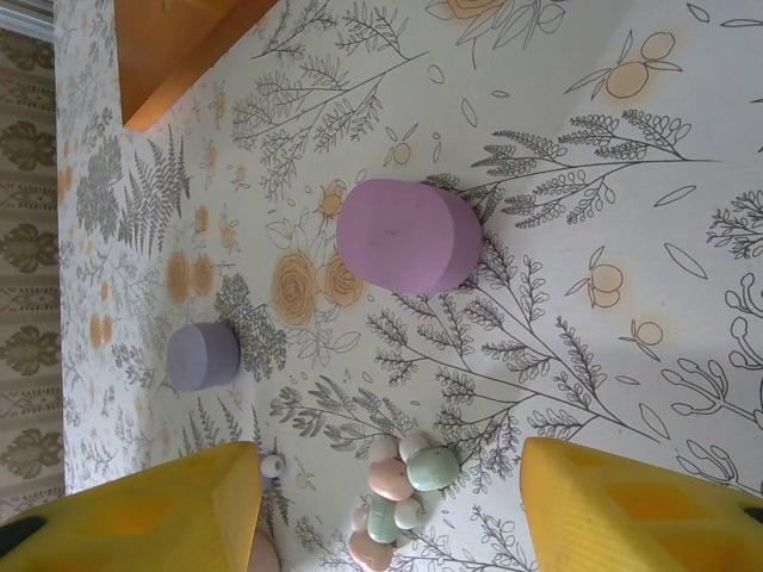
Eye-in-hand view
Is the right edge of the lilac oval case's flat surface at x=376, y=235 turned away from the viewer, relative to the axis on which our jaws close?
no
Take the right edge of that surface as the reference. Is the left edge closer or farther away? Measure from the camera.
farther away
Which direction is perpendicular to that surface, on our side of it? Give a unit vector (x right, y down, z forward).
(-0.66, 0.02, -0.75)
